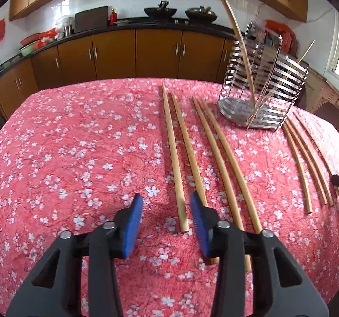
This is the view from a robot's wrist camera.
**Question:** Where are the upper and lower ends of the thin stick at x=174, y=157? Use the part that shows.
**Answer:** x=162, y=83 and x=185, y=232

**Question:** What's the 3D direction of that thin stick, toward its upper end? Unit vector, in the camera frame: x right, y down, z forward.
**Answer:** x=-0.10, y=-0.78, z=0.62

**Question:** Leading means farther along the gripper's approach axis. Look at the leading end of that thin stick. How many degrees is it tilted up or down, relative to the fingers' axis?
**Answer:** 36 deg up.

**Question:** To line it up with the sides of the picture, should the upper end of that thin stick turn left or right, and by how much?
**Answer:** Turn it 8 deg right.

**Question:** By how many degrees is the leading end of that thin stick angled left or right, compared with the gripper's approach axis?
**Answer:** 6 deg left.

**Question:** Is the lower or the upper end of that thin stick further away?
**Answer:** Upper.

